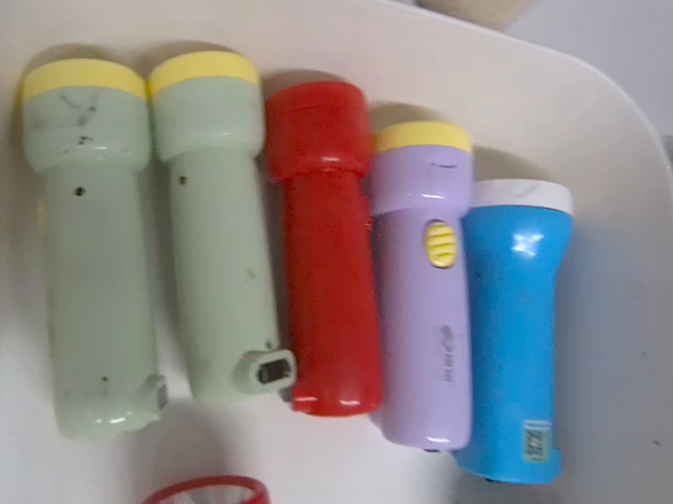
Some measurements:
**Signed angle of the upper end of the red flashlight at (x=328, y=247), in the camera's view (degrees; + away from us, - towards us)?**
6

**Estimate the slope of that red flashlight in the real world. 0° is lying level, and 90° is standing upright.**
5 degrees.

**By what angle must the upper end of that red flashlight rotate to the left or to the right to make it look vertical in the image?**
Turn it 4 degrees to the right.

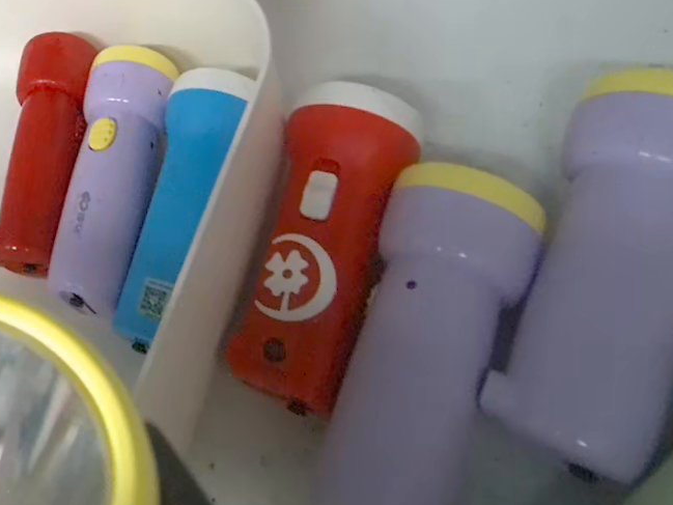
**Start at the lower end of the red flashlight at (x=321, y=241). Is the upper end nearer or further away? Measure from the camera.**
Further away.

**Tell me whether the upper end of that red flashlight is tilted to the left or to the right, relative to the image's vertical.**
To the right.

